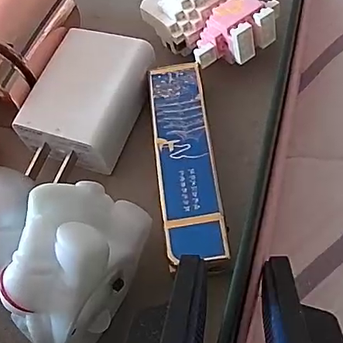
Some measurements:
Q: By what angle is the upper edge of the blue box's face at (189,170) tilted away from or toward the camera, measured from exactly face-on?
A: 27° away
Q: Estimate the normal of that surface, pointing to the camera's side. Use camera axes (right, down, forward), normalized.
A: [-0.14, -0.45, -0.88]
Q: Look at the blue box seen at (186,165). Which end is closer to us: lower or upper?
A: Lower
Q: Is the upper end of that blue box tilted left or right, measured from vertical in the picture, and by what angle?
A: 10° left
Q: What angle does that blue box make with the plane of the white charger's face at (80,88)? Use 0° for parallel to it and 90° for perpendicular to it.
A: 1°
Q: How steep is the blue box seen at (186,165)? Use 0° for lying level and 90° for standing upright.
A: 0°
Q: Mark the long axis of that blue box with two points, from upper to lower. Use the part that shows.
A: (170,65) and (204,265)
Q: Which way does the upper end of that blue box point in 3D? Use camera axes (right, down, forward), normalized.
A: [-0.13, -0.87, 0.47]
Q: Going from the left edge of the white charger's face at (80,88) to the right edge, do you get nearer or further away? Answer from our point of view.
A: Nearer
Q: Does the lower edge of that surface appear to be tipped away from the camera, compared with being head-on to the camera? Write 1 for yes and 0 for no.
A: 0
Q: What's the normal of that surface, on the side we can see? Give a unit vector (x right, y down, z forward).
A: [-0.12, -0.44, -0.89]
